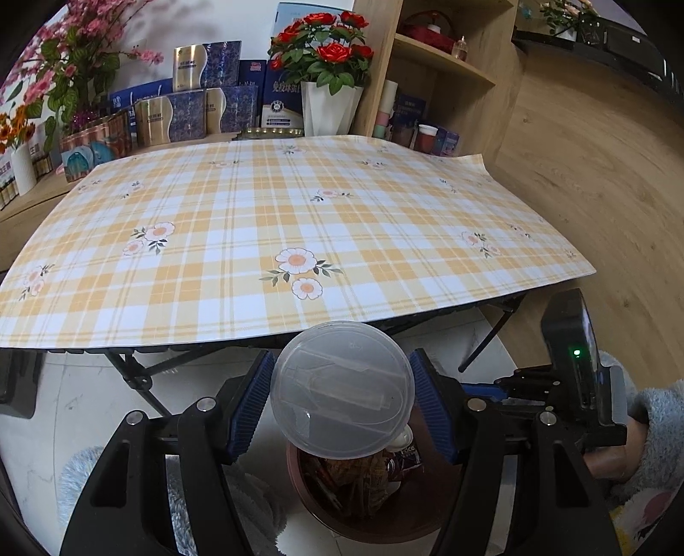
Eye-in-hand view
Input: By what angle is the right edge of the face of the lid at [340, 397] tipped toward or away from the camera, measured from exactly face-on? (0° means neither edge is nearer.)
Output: 0 deg
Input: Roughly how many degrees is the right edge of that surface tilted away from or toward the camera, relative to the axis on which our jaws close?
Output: 1 deg toward
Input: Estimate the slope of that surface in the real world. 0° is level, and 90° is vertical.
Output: 23 deg
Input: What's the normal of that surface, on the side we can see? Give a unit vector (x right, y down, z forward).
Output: (0.00, -0.46, -0.89)
